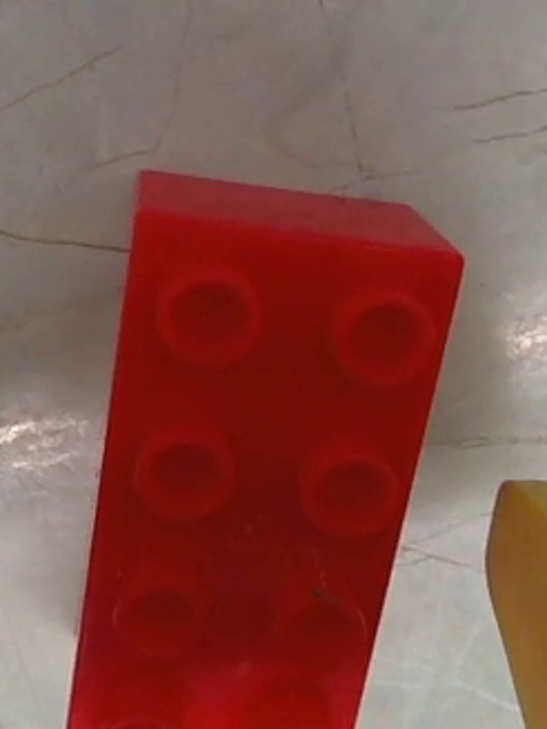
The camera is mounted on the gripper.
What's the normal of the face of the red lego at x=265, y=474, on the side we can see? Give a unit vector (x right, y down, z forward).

(0.12, 0.40, -0.91)

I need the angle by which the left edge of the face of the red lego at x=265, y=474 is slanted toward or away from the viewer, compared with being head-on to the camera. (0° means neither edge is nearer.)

Toward by 7 deg.

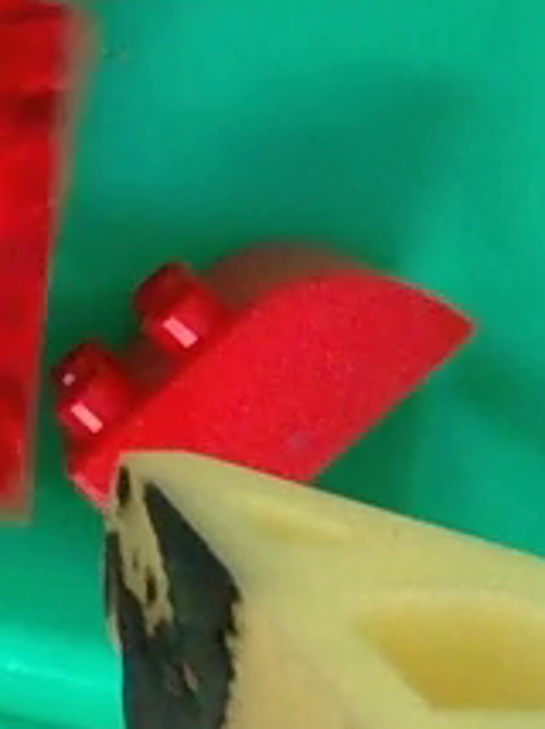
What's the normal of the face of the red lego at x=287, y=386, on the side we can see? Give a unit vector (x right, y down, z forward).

(0.19, 0.18, -0.97)

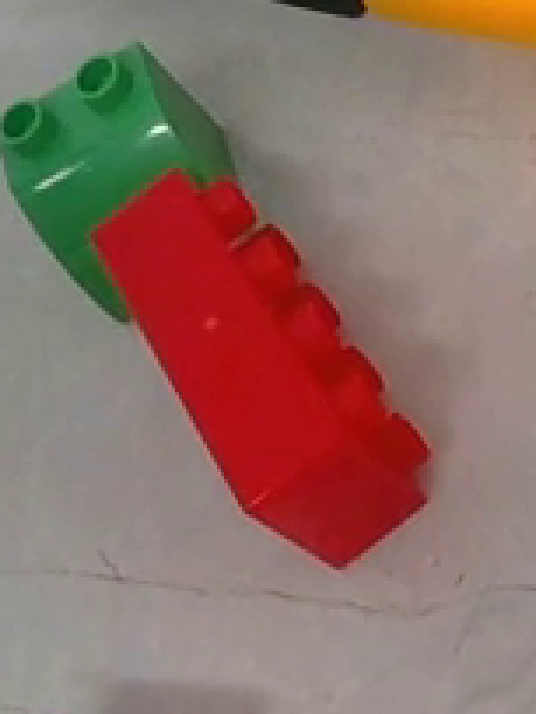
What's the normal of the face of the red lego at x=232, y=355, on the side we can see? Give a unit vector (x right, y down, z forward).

(-0.48, -0.40, -0.78)

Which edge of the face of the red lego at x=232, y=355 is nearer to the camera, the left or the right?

Right.

